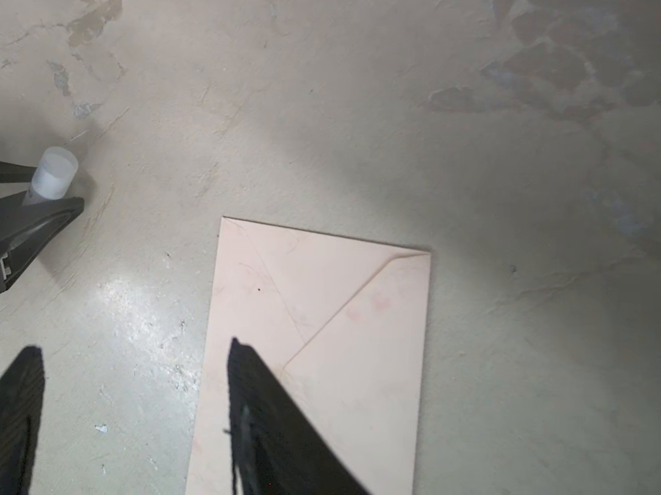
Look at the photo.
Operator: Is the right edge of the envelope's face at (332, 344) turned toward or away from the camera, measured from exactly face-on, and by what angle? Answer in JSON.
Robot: {"direction": "none", "degrees": 0}
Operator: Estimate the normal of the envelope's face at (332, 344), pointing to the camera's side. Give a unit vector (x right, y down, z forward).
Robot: x=0.01, y=0.03, z=-1.00
